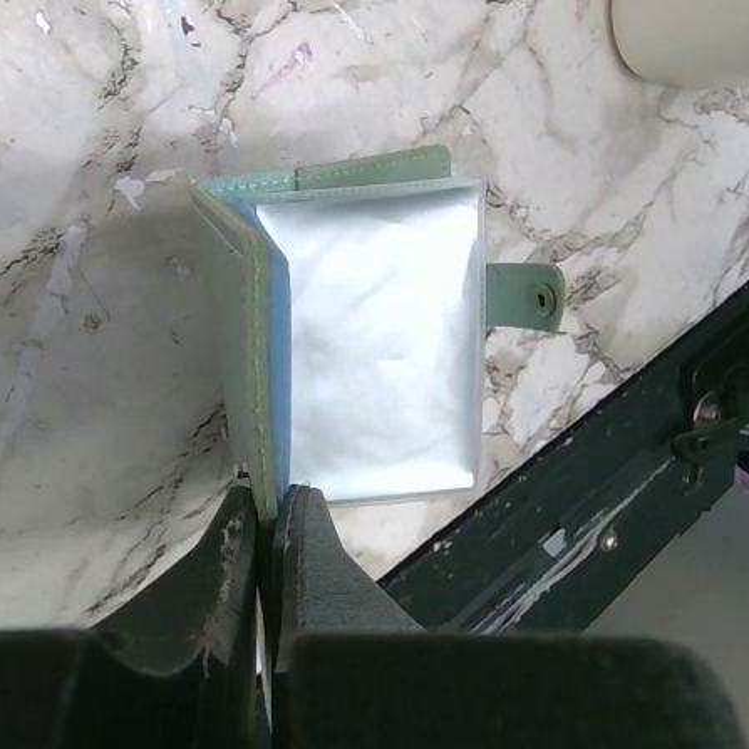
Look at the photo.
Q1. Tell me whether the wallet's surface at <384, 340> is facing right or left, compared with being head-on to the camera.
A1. Right

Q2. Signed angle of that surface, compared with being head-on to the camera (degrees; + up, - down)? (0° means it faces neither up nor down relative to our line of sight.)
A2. -15

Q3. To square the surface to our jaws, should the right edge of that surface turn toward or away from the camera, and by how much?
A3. Turn it toward the camera by 15°

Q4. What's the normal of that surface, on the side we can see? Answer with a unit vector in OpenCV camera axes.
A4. x=0.35, y=0.28, z=-0.90

